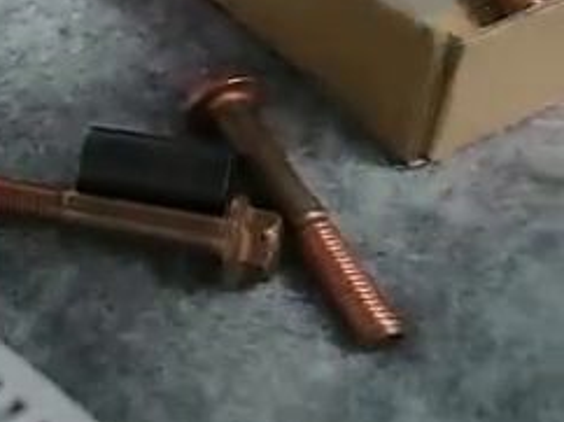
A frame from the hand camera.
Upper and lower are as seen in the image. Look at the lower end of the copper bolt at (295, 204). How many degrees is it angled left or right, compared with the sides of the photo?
Right by 33 degrees

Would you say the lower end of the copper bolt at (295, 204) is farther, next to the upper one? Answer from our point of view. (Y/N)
N

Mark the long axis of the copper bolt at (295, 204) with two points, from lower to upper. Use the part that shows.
(387, 344) and (211, 76)

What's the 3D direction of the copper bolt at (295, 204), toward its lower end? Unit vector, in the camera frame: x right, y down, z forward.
[0.44, 0.76, -0.47]

